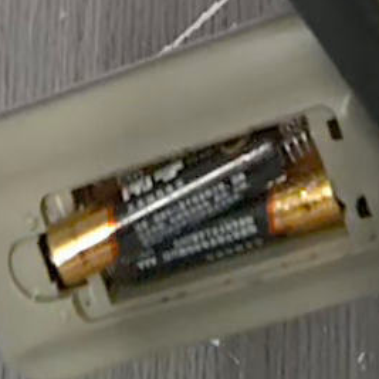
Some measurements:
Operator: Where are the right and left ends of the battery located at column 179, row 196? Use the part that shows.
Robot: column 312, row 138 and column 43, row 255
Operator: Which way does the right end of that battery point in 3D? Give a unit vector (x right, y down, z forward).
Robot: (0.90, -0.36, -0.23)
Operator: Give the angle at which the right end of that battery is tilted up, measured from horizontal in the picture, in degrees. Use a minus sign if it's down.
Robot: 24
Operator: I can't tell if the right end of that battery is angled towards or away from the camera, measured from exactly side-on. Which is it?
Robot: Towards
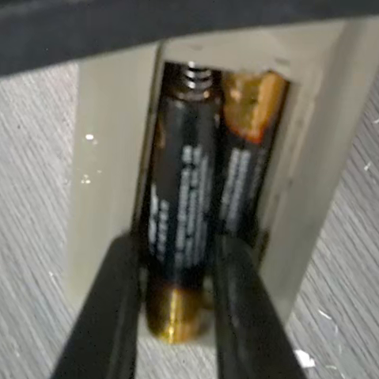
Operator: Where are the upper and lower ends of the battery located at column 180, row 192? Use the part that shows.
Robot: column 187, row 64 and column 172, row 342
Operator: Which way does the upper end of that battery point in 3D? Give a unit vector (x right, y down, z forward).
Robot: (0.05, -0.81, -0.58)
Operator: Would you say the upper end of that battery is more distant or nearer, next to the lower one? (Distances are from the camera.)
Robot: Nearer
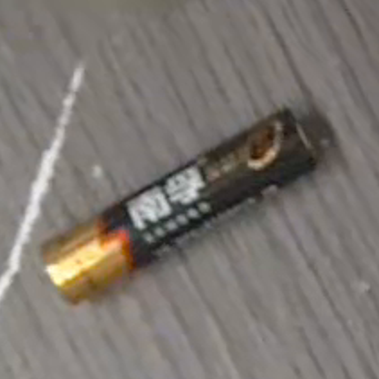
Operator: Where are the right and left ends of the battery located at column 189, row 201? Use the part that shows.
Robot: column 321, row 124 and column 51, row 282
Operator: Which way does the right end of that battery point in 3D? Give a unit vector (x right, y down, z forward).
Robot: (0.87, -0.49, -0.09)
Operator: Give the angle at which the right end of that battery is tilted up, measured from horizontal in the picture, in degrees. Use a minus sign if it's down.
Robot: 30
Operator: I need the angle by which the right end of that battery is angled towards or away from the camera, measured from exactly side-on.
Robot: Towards by 5 deg
